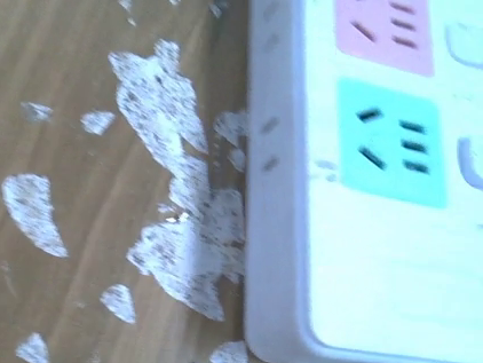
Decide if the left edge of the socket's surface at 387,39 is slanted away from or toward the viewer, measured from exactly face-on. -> Toward.
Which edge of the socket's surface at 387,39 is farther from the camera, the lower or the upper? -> Upper.
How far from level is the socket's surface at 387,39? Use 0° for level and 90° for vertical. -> 3°.
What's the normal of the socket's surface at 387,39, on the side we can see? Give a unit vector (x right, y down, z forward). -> (0.47, -0.44, -0.77)
